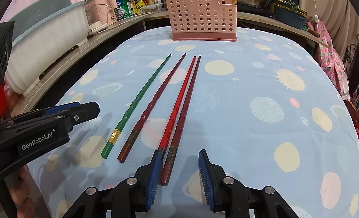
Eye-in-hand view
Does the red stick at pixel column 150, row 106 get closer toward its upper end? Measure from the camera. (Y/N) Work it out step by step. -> Ends: upper column 185, row 53; lower column 119, row 161
Axis, lower to upper (right, down, forward): (0.31, -0.72, 0.62)
Result: N
